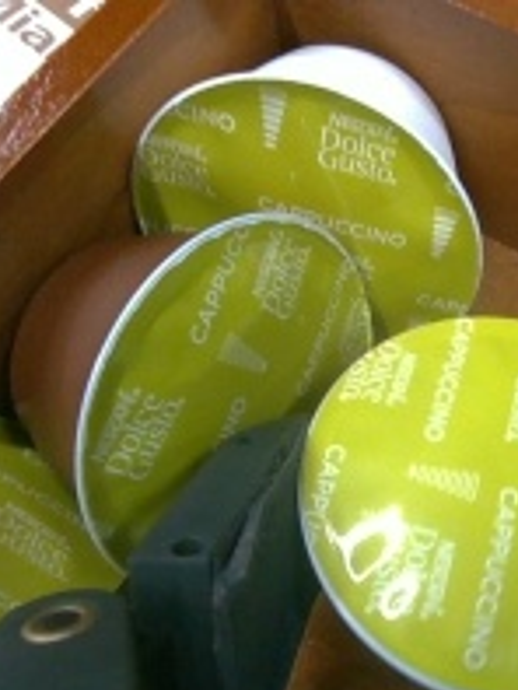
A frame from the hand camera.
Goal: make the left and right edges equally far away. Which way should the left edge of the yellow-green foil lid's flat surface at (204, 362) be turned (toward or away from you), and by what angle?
Turn it away from me by 42°
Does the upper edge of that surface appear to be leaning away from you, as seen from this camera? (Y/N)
N
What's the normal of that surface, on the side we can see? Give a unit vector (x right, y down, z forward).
x=0.69, y=0.20, z=-0.69
